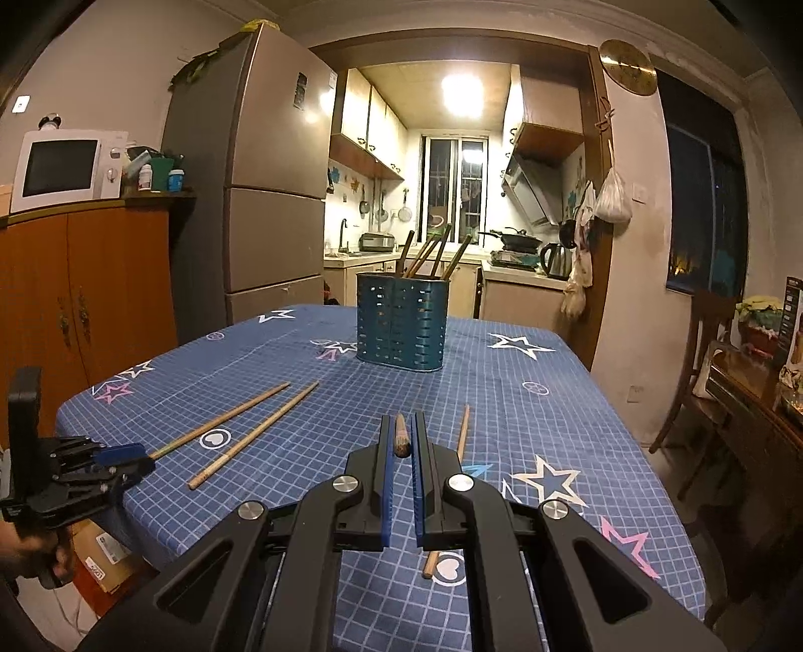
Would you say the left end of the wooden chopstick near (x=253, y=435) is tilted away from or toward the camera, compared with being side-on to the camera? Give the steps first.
Ends: left (x=189, y=488); right (x=319, y=381)
Axis, right to left (right, down, forward): [-0.27, 0.24, -0.93]
Result: Toward.
